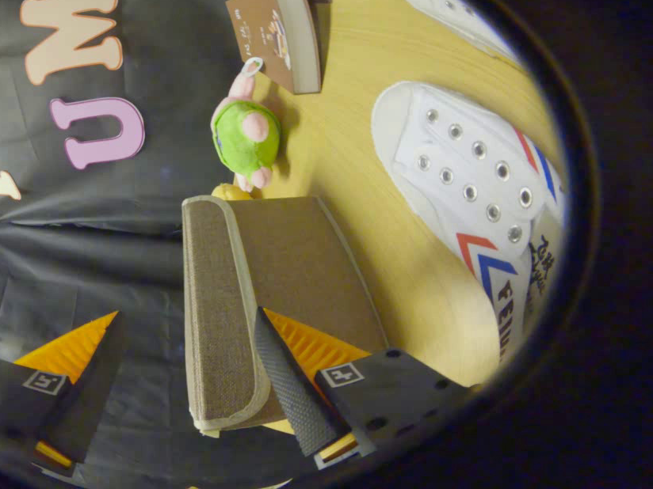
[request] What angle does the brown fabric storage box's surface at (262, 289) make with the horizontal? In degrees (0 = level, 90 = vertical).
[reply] 85 deg
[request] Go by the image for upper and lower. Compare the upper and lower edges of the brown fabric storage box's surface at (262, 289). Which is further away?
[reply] upper
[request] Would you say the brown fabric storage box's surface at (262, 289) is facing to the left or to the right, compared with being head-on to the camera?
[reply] right
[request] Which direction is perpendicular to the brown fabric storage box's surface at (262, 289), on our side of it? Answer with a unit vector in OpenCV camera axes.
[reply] (0.45, -0.61, -0.65)
